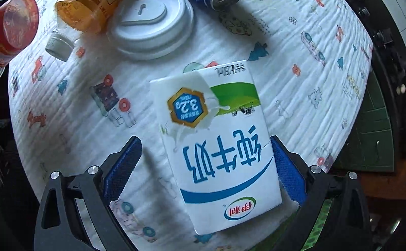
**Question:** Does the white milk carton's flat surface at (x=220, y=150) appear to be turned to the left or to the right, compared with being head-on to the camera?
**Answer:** To the right.

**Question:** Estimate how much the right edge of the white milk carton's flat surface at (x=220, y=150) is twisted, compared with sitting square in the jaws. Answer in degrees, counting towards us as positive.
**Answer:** -6

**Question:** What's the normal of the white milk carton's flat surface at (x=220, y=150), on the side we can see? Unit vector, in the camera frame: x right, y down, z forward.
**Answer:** (0.10, 0.00, -0.99)

